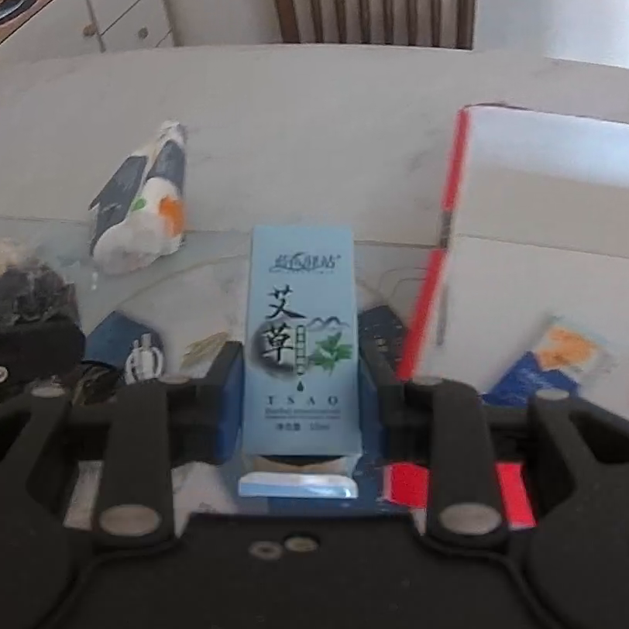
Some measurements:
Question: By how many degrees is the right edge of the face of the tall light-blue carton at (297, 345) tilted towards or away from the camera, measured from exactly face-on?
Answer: towards the camera by 2°

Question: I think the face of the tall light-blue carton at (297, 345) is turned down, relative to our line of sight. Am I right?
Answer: no

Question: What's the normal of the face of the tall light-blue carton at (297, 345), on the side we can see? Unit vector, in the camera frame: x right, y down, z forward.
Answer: [0.00, -0.43, -0.90]

